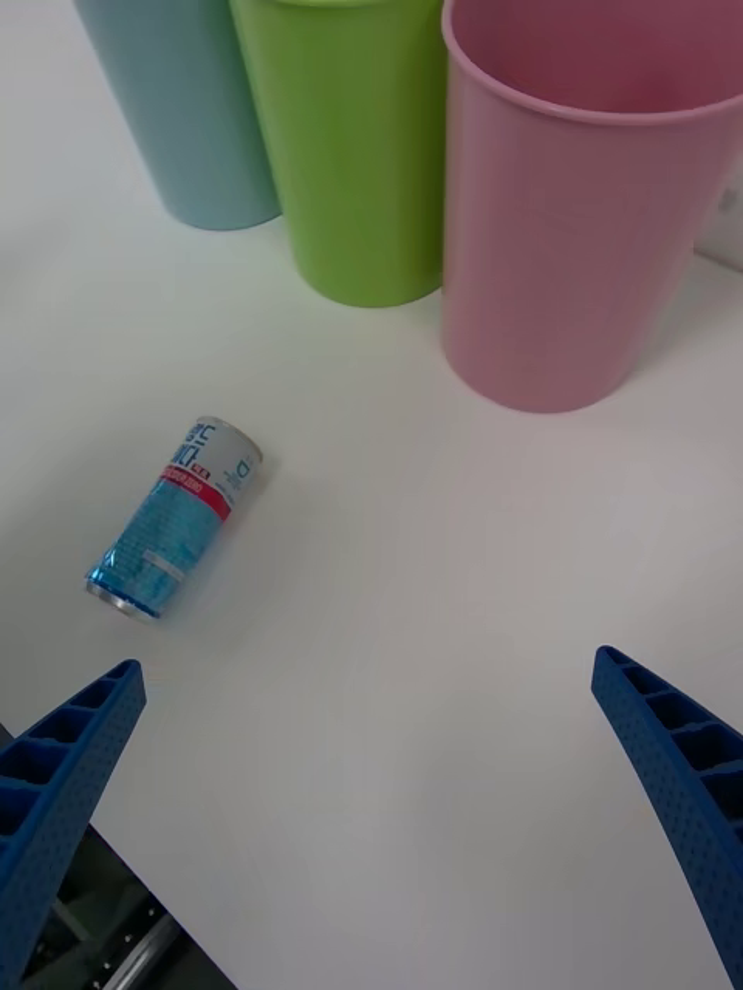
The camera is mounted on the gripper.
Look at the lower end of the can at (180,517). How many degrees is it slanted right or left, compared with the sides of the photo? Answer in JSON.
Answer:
{"direction": "left", "degrees": 34}
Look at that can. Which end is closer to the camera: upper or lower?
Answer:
Lower.
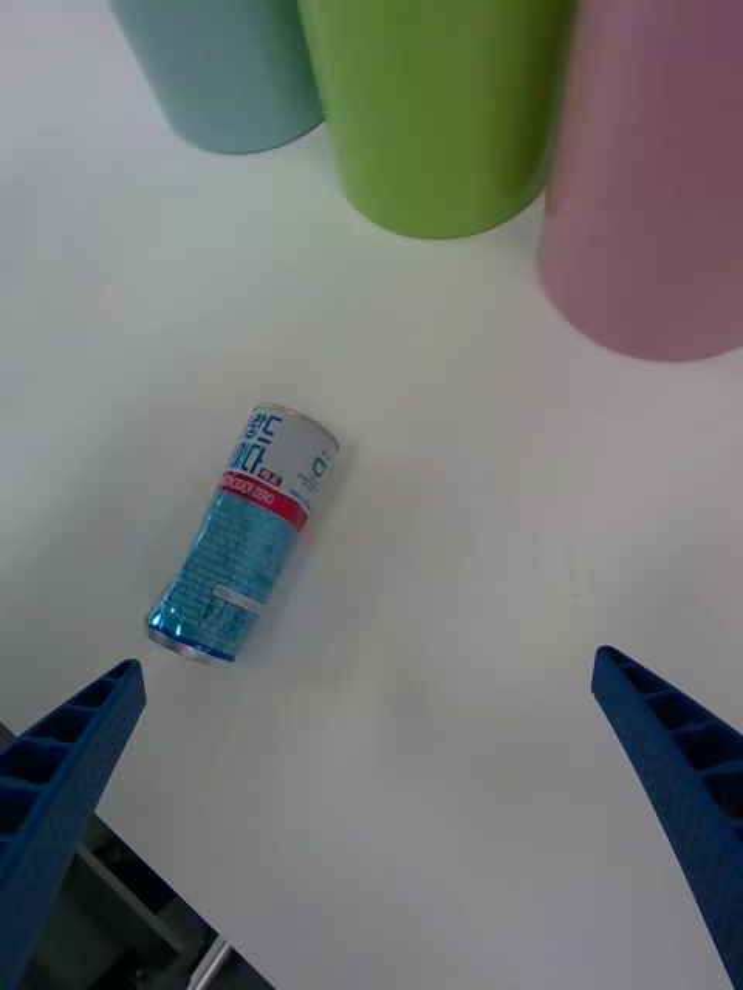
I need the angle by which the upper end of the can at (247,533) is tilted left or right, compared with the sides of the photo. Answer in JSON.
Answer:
{"direction": "right", "degrees": 26}
